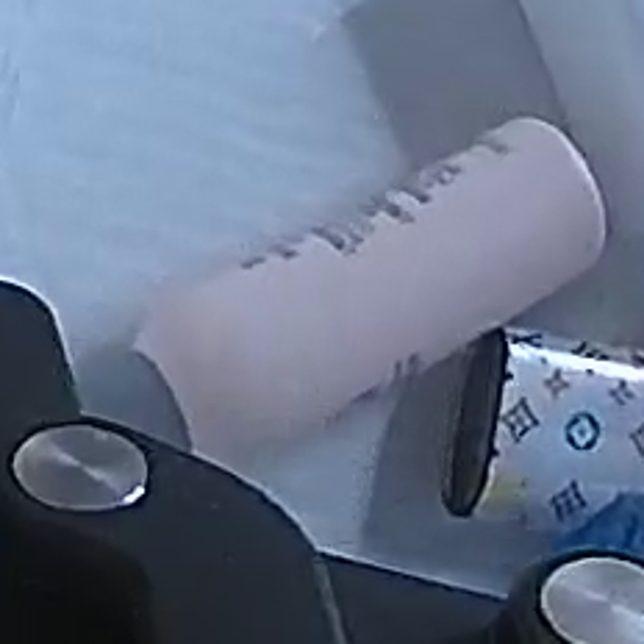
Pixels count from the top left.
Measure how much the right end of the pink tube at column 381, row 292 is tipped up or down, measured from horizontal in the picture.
Up by 31°.
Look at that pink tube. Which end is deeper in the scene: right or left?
Right.
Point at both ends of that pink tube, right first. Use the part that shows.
column 589, row 163 and column 167, row 411
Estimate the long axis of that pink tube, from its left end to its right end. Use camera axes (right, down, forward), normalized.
(0.82, -0.46, 0.34)
